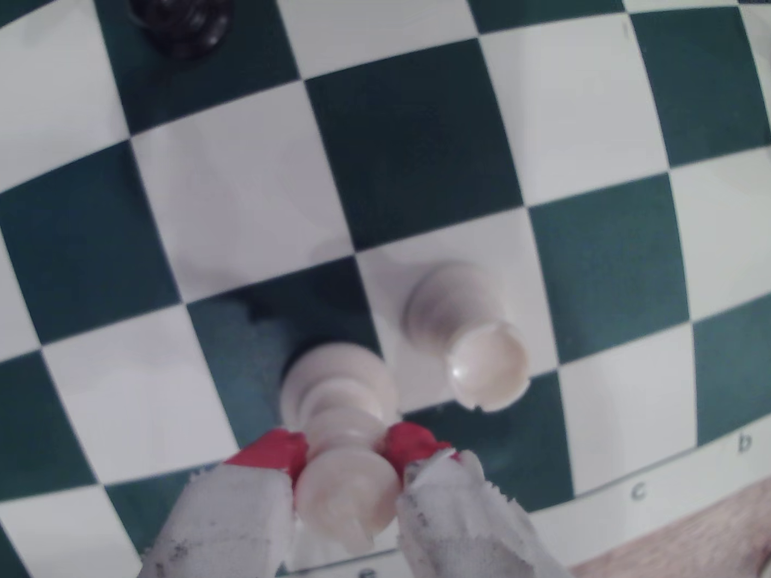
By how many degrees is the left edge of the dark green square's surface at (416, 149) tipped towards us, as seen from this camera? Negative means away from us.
7

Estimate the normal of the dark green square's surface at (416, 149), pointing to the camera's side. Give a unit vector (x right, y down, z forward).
[0.08, 0.25, -0.97]

